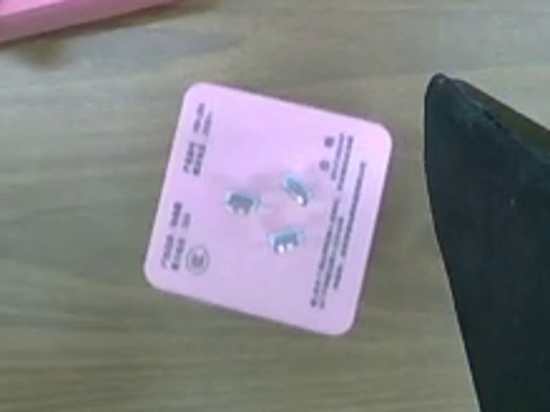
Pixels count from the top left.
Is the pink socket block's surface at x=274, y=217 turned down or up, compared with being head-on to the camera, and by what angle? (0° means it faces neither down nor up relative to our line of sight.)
6° down

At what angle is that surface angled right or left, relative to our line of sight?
3° left

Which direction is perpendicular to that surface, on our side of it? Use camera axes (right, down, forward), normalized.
[-0.05, 0.10, -0.99]

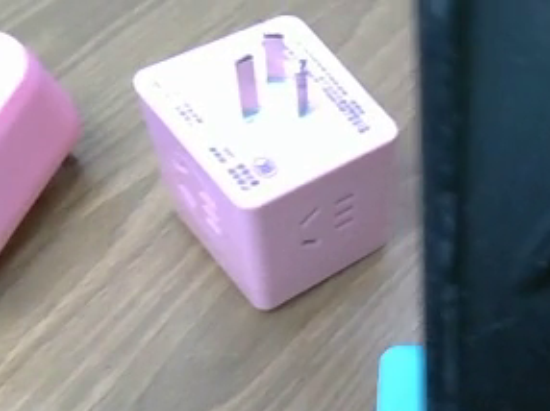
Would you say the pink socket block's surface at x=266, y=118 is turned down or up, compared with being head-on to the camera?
up

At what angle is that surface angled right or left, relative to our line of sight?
4° left

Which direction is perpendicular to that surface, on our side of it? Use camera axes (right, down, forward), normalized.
[-0.06, -0.61, -0.79]

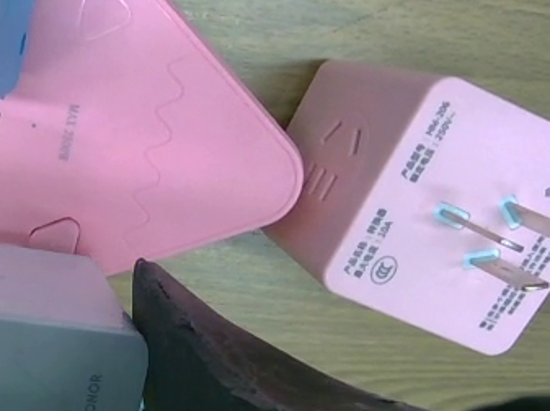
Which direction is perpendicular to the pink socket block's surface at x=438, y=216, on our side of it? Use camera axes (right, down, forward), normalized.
[0.36, 0.29, -0.89]

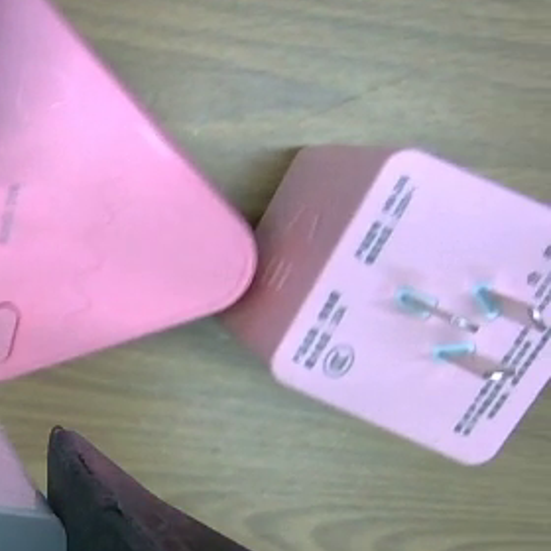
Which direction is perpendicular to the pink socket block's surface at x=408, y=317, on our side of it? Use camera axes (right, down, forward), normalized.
[0.27, 0.17, -0.95]

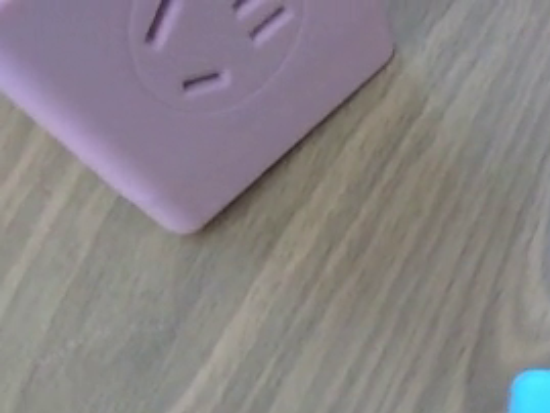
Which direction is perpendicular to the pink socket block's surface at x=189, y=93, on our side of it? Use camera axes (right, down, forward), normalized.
[0.59, 0.63, -0.51]

